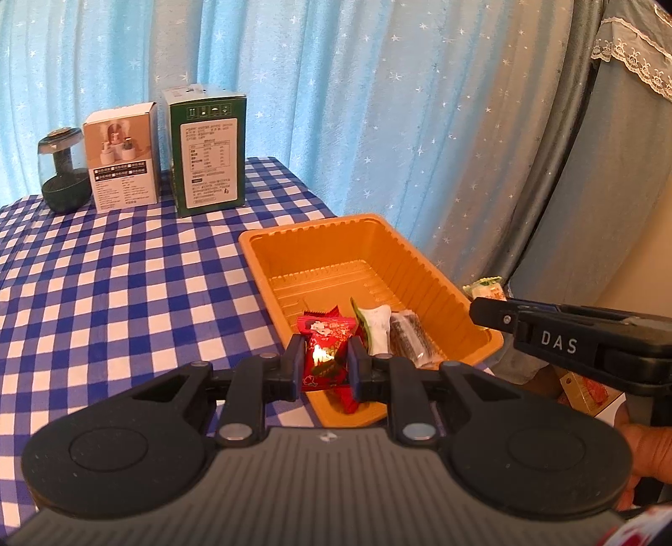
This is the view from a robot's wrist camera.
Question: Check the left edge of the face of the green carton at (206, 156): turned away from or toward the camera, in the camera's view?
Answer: toward

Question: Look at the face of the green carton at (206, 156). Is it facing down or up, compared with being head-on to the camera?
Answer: down

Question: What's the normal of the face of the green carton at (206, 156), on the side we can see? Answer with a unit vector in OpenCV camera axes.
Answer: [0.51, 0.59, -0.62]

